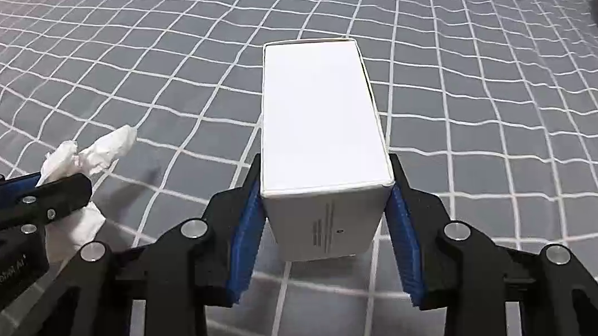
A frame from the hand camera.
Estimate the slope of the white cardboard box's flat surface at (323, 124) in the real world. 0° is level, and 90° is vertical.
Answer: 3 degrees.
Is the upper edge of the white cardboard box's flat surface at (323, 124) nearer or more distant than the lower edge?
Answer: More distant.
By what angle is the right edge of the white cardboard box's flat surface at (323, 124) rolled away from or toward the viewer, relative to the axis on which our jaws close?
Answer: Away by 1 degree.
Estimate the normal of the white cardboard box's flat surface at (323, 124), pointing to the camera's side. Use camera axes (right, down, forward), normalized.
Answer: (-0.05, -0.54, -0.84)
